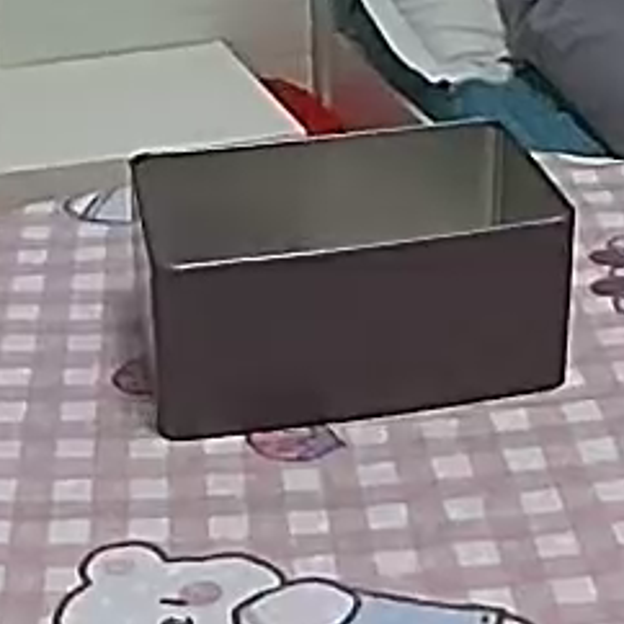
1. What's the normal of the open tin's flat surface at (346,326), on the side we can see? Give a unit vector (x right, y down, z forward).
x=0.19, y=0.47, z=-0.86
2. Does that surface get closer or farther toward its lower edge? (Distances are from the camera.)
Farther
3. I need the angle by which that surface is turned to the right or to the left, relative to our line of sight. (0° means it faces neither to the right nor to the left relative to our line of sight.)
To the right by 14°
